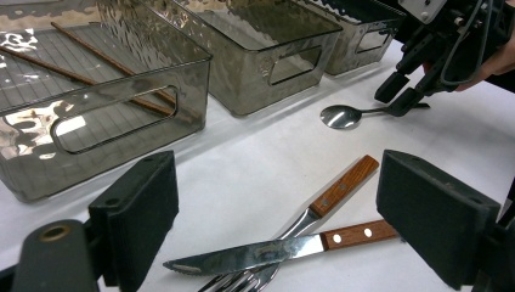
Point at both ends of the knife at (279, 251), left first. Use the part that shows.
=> (164, 272) and (395, 228)
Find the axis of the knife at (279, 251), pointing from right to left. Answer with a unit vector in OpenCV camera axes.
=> [-0.96, 0.07, -0.27]
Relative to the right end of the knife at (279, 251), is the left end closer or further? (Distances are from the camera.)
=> Closer.
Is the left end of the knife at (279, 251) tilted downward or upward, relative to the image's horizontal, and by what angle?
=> Down by 11°.
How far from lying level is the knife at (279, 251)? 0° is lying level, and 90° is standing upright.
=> 2°.
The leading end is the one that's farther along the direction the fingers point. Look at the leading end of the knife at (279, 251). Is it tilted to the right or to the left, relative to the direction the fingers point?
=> Right.
